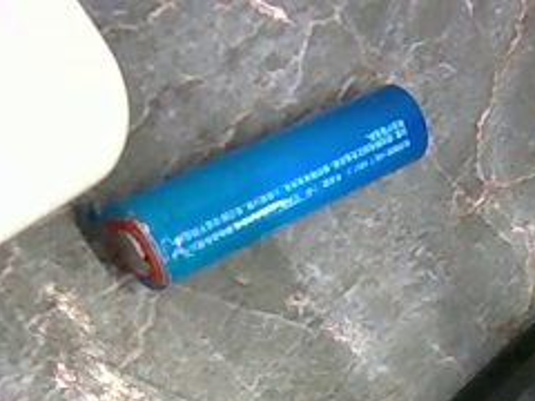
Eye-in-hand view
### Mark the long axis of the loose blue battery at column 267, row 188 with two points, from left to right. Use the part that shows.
column 106, row 266 and column 423, row 113

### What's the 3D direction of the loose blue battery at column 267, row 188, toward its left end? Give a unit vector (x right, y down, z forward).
x=-0.79, y=0.41, z=-0.45

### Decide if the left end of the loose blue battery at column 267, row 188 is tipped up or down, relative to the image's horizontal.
down

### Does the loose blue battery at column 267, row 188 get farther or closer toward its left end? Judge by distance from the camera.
closer

